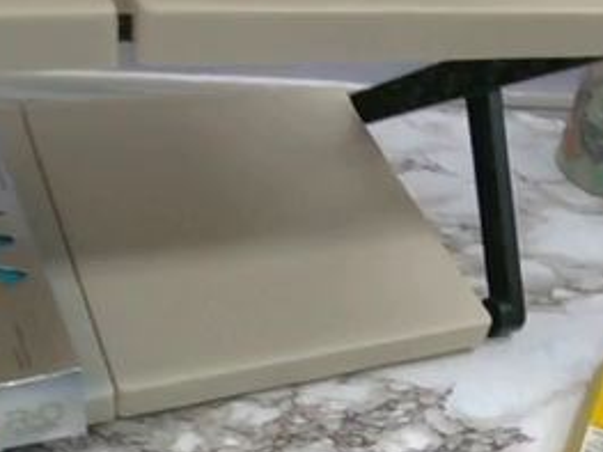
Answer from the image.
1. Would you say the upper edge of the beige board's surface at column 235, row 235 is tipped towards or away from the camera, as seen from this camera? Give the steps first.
Normal (right, down, forward): x=0.17, y=-0.74, z=-0.65
Result: Away from the camera
